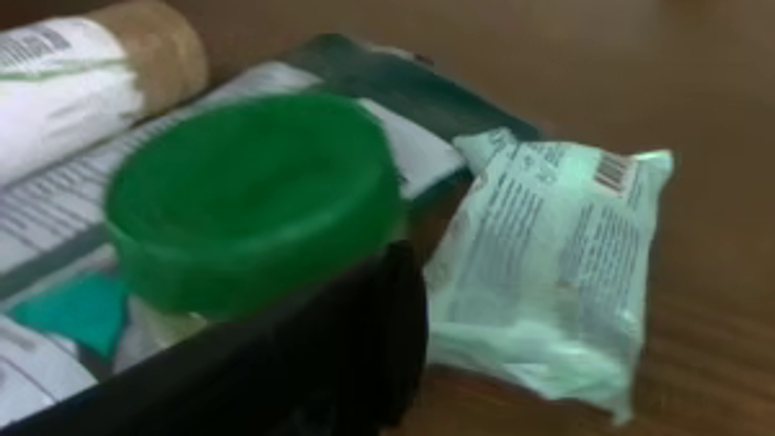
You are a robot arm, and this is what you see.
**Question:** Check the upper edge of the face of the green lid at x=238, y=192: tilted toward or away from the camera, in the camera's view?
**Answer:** Away

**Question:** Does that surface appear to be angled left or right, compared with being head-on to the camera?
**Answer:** Left

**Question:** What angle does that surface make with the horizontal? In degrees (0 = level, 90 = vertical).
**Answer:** 9°

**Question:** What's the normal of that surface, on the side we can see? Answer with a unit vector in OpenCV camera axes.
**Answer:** x=-0.10, y=-0.63, z=-0.77

